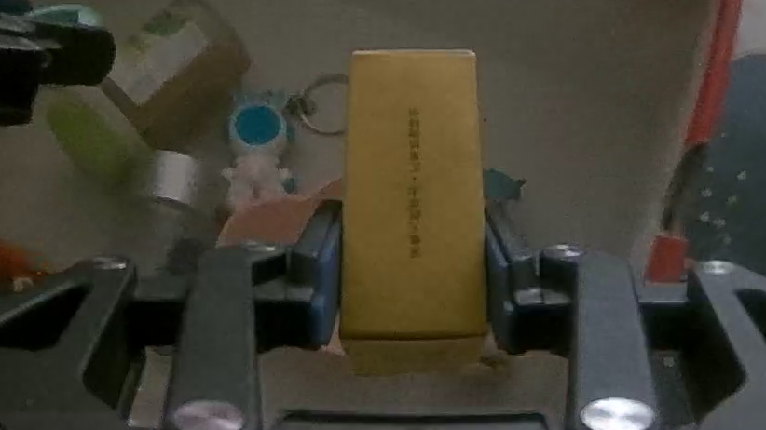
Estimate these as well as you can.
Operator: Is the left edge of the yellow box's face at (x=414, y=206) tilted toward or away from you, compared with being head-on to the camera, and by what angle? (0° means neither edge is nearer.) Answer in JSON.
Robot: {"direction": "away", "degrees": 2}
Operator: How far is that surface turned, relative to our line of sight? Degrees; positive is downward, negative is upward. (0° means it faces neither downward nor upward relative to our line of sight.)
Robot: -25
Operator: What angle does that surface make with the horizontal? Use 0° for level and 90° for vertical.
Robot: 2 degrees
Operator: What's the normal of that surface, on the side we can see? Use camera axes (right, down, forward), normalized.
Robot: (-0.06, -0.41, -0.91)
